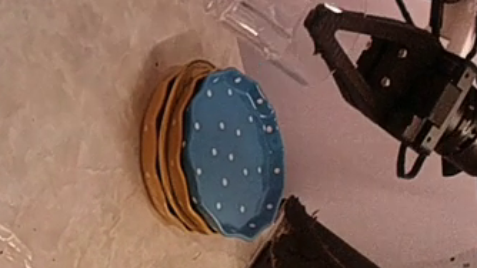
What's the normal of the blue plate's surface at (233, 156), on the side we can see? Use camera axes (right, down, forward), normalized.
(0.84, -0.15, -0.52)
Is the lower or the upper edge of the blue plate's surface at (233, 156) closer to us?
The lower edge
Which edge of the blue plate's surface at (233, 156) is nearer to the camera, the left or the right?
The left edge
